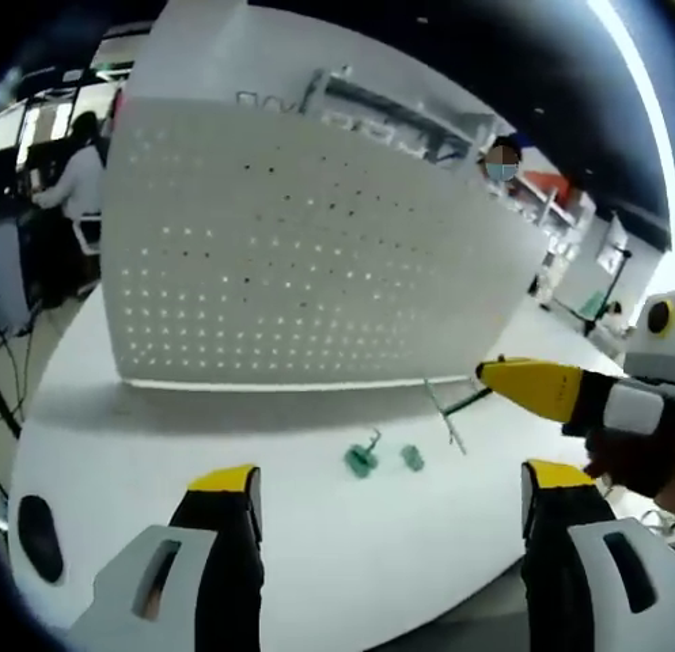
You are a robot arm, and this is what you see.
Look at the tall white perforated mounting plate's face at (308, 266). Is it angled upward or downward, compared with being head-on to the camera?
Down.
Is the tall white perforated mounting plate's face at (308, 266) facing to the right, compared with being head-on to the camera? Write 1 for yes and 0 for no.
1
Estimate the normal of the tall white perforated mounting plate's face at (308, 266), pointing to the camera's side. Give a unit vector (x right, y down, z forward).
x=0.30, y=0.56, z=-0.77
